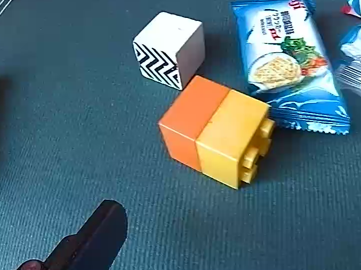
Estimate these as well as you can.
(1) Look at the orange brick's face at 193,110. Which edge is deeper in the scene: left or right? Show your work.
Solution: Normal (right, down, forward): [-0.17, -0.49, -0.85]
Result: the left edge
